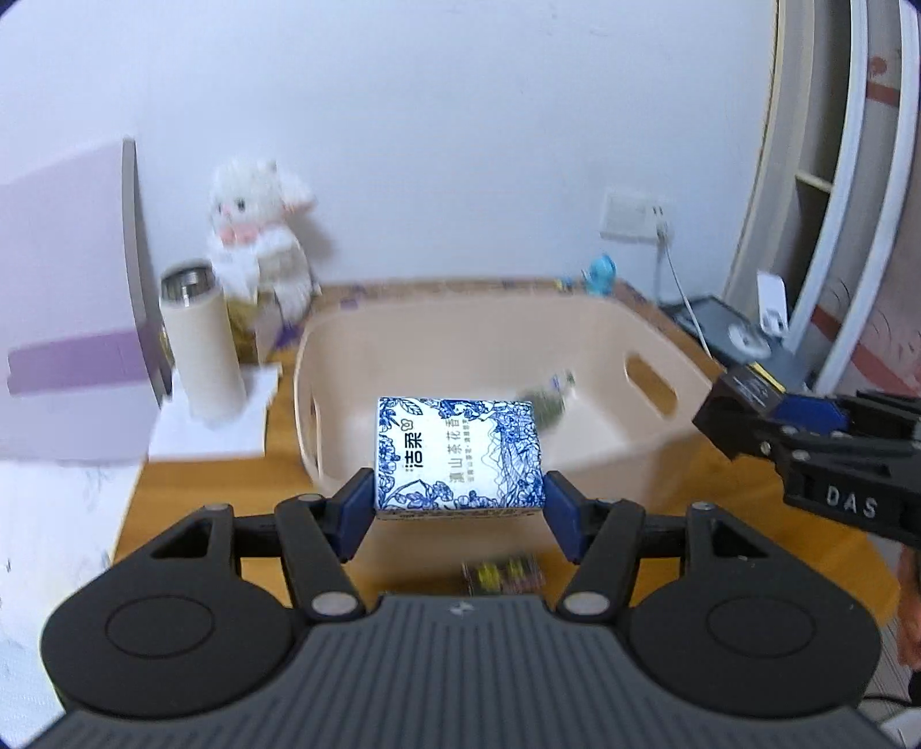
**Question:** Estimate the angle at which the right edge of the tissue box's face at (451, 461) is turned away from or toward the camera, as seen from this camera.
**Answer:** Away from the camera by 7 deg

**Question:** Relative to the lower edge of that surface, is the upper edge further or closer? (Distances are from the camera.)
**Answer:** Further

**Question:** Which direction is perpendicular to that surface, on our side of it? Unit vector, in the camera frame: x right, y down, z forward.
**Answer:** (0.14, -0.57, -0.81)

